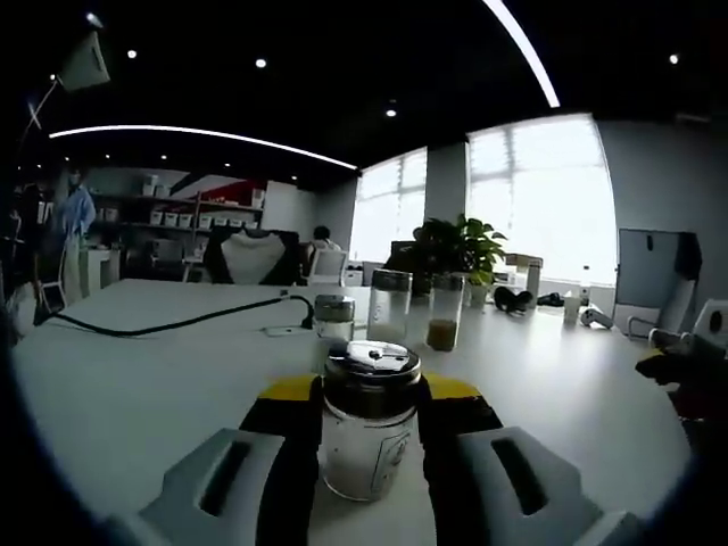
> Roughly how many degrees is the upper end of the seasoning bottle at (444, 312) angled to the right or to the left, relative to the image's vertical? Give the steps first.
Ends: upper (447, 274); lower (440, 350)
Result: to the right by 5°
